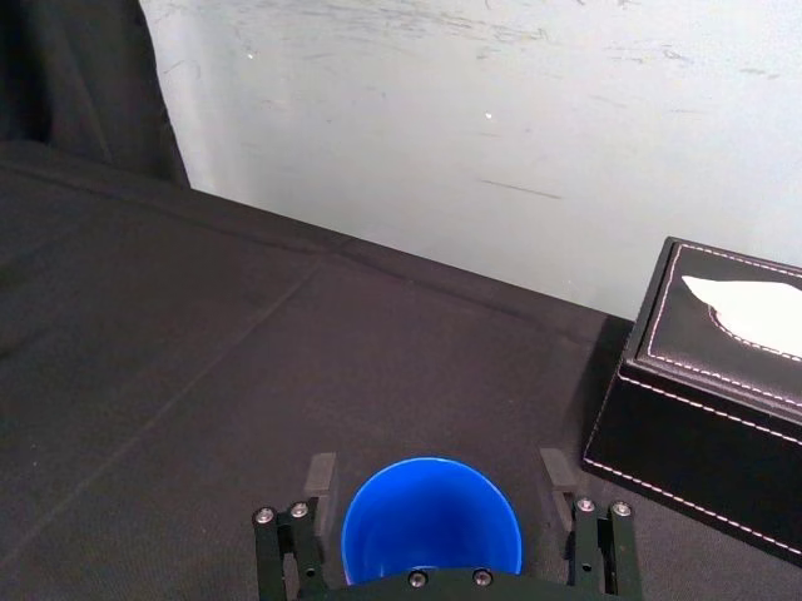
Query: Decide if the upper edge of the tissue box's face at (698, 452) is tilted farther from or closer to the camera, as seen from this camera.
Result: closer to the camera
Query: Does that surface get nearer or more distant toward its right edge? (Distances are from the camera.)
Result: nearer
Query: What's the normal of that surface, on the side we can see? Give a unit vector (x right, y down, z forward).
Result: x=-0.52, y=0.56, z=-0.64
